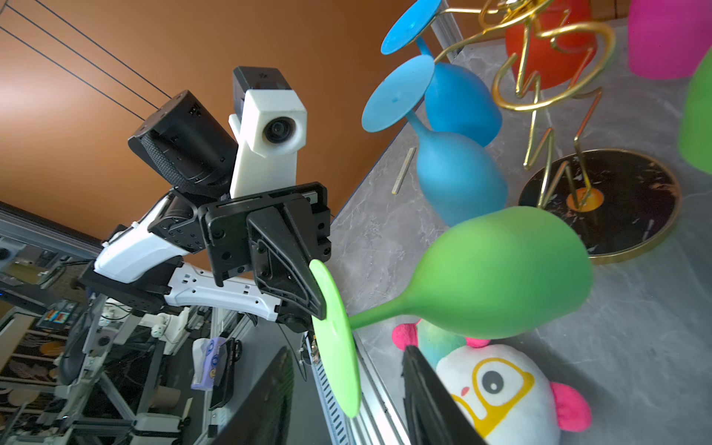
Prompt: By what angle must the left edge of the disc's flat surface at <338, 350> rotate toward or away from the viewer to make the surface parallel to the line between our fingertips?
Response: turn it toward the viewer by 66 degrees

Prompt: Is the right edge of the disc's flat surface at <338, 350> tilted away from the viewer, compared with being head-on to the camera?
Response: no

